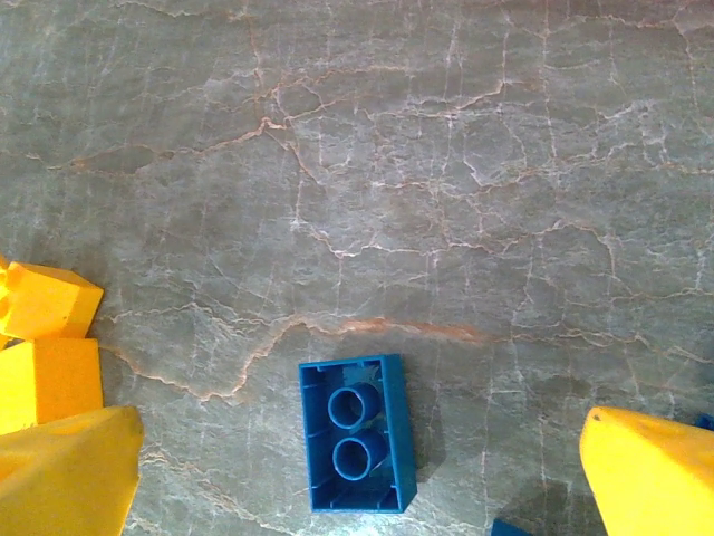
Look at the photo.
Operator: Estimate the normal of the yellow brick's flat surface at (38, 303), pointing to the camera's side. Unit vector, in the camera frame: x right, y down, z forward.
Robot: (0.28, 0.02, -0.96)
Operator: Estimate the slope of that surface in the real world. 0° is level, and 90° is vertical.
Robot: 39°
